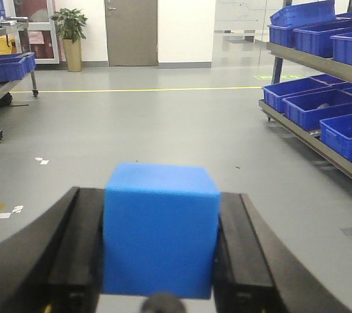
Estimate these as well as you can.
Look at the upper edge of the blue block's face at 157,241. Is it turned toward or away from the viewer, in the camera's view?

toward the viewer

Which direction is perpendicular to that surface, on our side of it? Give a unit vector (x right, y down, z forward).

(0.03, 0.34, -0.94)

